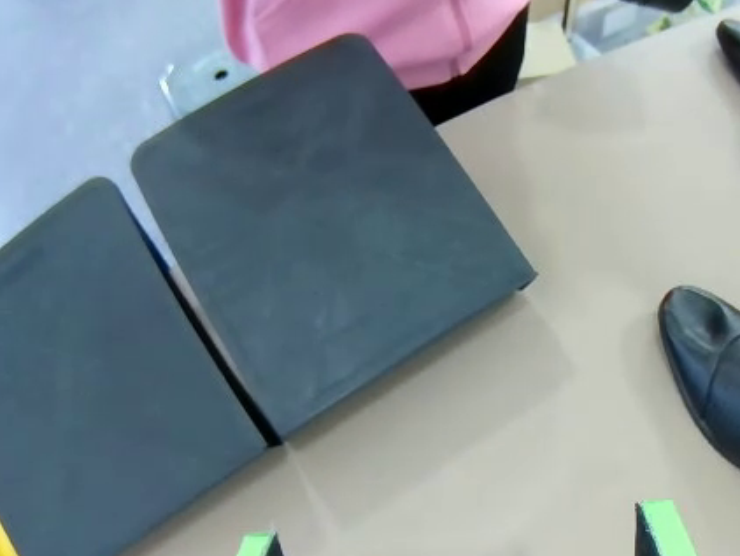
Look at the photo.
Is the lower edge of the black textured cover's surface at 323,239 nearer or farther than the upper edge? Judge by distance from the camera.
nearer

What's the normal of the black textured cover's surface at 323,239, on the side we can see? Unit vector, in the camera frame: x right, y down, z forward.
[-0.02, -0.28, -0.96]

